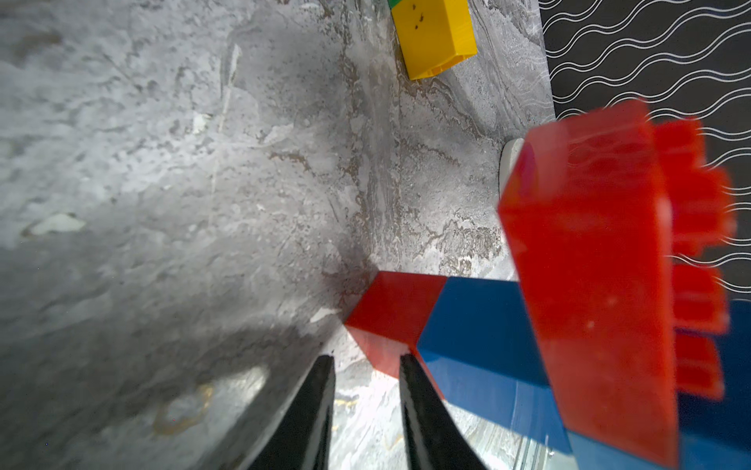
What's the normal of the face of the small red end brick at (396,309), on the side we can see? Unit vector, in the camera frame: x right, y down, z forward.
[-0.46, -0.76, -0.45]

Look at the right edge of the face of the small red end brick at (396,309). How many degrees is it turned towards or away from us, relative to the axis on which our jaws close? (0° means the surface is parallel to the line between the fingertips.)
Towards by 28°.

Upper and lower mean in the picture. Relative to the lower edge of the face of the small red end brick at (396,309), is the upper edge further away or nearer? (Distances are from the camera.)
Further away.

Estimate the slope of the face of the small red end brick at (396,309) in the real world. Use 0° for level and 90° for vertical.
90°.

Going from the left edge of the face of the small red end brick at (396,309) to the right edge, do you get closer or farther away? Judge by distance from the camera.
Closer.

